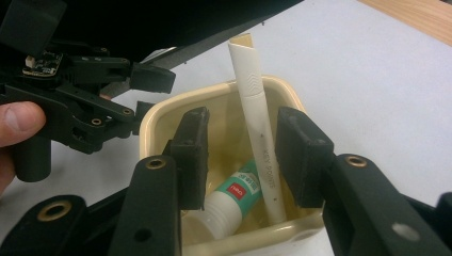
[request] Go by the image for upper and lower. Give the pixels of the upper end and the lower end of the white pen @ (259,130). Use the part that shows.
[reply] (242,40) and (276,223)
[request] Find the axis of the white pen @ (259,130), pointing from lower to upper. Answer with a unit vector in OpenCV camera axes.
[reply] (-0.22, -0.89, -0.40)
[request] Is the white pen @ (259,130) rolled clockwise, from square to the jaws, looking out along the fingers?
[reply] Nope.
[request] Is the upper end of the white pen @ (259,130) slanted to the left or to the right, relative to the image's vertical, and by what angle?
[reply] Left by 11°.
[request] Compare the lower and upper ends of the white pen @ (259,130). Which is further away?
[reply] Lower.
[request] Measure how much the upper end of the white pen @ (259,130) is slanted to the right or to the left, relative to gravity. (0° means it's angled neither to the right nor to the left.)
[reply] Left by 8°.
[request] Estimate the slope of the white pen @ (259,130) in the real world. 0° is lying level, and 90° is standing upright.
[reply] 57°.
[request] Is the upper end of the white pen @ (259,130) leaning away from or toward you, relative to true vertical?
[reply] Away.
